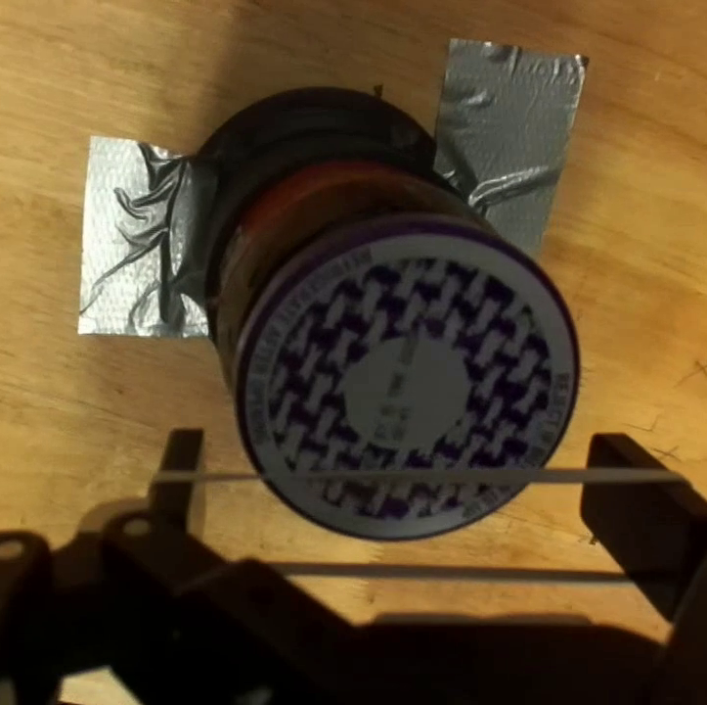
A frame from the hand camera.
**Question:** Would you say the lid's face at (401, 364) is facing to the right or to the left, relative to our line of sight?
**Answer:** To the right

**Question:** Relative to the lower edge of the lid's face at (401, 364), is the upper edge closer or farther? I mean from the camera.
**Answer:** Closer

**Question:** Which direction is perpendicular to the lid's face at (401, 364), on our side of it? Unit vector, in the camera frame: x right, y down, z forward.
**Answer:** [0.17, 0.37, -0.91]

